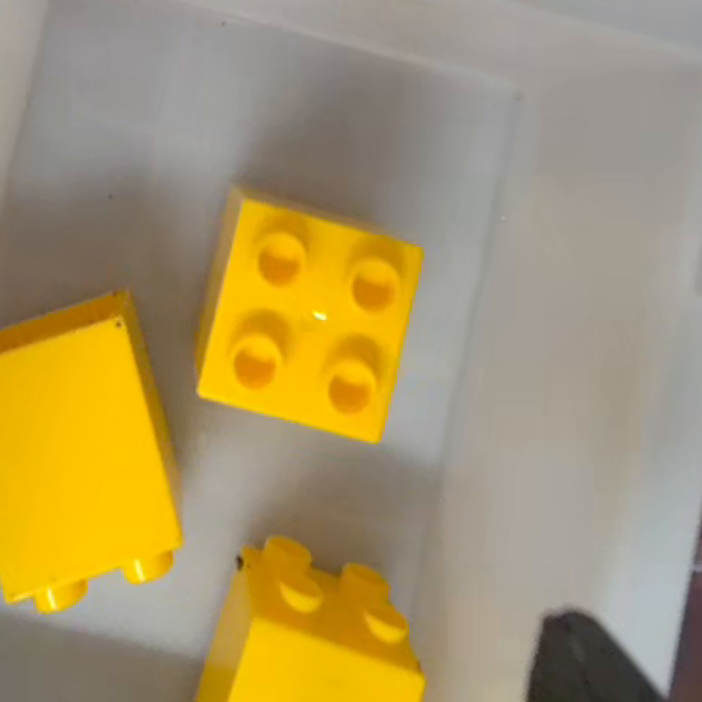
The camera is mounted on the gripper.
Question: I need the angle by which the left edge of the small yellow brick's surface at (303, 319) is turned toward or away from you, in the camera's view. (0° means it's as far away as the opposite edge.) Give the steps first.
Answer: Normal (right, down, forward): [0.13, 0.29, -0.95]
Result: 5° toward me

